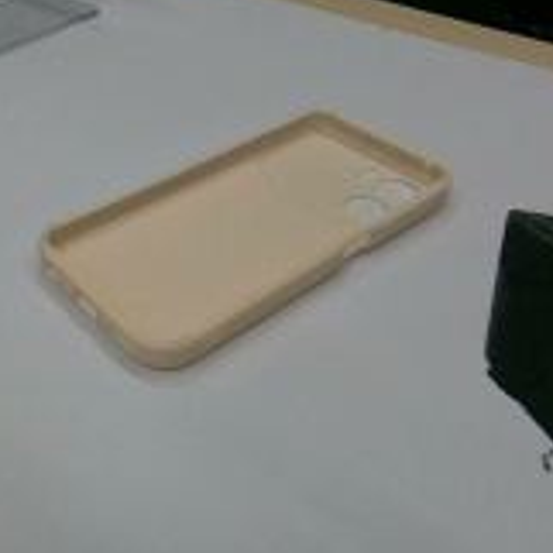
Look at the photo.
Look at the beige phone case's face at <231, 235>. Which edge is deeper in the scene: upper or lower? upper
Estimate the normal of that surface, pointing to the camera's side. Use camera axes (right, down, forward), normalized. [0.12, -0.75, -0.66]
